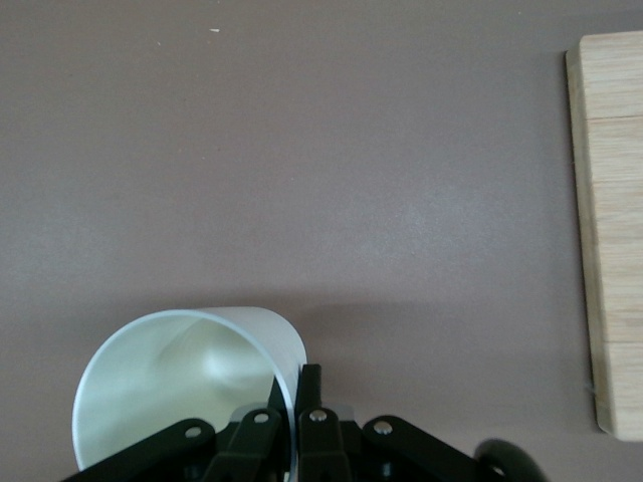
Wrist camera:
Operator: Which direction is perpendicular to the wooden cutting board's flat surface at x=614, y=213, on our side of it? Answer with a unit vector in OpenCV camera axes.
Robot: [-0.08, -0.07, -0.99]
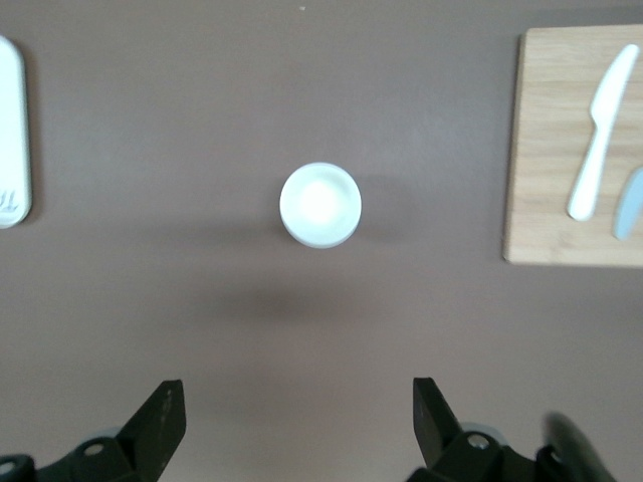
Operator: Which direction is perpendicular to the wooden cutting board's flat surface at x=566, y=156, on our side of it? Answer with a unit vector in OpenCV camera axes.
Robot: [-0.12, 0.15, -0.98]
